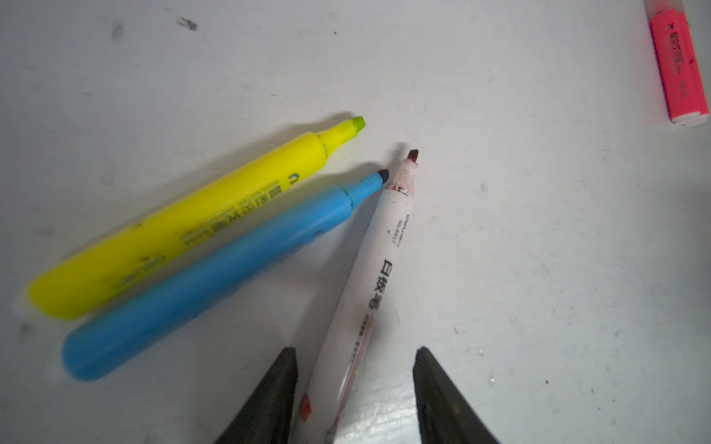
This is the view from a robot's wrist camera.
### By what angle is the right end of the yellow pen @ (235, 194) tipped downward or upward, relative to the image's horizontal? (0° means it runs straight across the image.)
30° upward

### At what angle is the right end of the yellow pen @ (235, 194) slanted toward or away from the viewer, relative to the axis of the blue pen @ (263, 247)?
0°

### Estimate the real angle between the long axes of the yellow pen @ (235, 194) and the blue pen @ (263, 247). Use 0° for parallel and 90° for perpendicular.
3°

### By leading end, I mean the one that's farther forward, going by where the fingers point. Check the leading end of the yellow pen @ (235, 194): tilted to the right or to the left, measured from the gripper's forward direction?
to the right

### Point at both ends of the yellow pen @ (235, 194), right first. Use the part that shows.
(363, 120) and (35, 309)

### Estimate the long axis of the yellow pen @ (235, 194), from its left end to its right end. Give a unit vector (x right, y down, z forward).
x=0.78, y=-0.54, z=0.33

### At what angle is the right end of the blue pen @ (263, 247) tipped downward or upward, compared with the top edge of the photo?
31° upward

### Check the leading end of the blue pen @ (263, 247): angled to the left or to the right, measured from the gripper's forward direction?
to the right

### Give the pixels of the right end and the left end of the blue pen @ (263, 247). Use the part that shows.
(388, 172) and (64, 366)

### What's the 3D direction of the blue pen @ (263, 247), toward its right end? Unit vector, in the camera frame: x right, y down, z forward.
x=0.80, y=-0.49, z=0.34

